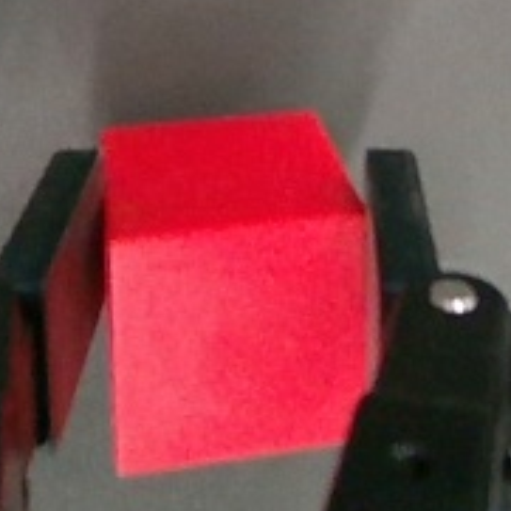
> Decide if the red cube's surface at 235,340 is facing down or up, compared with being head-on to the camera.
Down.
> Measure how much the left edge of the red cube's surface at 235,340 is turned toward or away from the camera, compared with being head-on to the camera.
8 deg toward.
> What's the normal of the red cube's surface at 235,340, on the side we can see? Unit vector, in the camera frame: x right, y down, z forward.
(0.14, 0.42, -0.90)
